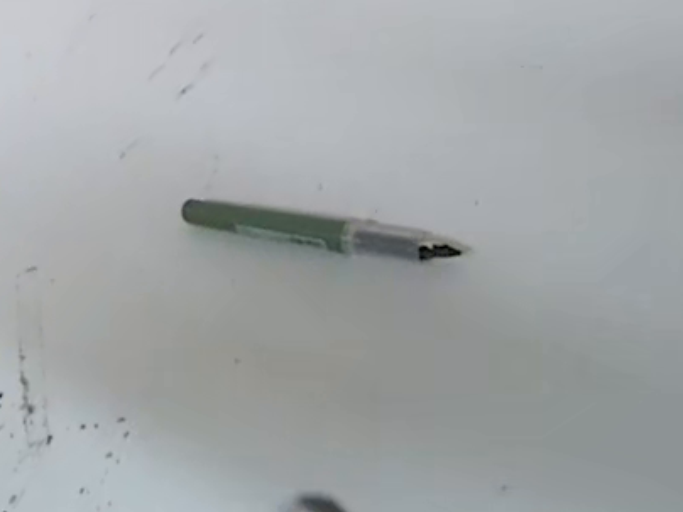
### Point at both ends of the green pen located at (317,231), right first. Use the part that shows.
(462,251) and (181,211)

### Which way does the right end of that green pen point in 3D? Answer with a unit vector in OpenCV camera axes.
(0.86, 0.10, -0.50)

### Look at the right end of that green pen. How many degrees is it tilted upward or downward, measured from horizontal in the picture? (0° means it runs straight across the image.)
downward by 8°

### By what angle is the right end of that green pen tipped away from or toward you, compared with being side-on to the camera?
toward me by 32°

